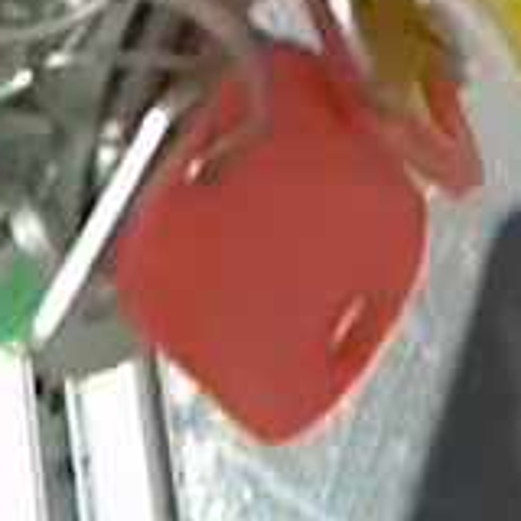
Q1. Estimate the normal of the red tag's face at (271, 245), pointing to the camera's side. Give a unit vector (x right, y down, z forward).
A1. (0.20, 0.51, -0.84)

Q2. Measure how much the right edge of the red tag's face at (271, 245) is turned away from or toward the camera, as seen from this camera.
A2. away by 14°

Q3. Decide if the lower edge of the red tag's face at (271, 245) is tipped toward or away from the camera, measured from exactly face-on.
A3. away

